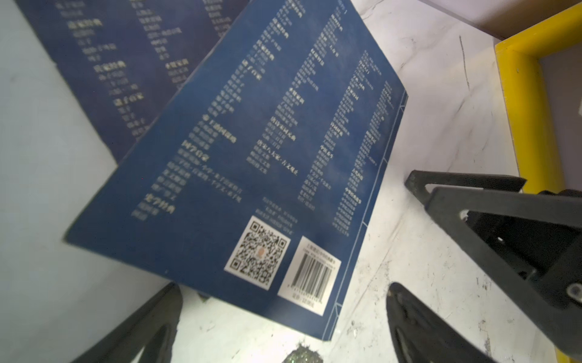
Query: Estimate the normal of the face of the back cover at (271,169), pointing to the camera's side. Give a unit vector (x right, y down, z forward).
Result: [0.55, -0.04, -0.83]
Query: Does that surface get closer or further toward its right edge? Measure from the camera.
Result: further
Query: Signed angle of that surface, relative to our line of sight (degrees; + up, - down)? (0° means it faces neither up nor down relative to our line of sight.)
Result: 6
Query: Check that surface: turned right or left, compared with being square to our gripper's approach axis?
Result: right
